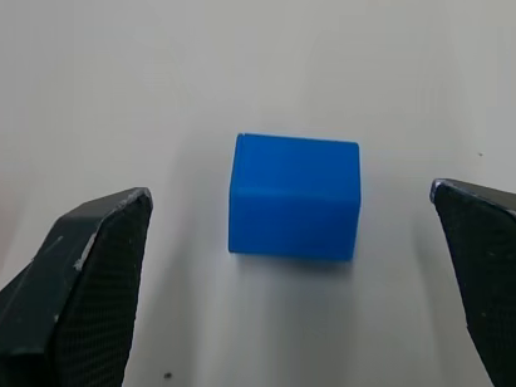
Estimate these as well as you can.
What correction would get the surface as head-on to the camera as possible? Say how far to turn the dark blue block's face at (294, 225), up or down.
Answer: Turn it up by 35 deg
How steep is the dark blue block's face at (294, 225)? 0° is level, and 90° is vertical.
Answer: 65 deg
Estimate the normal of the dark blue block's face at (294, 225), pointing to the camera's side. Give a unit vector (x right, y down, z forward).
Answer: x=-0.08, y=0.52, z=-0.85
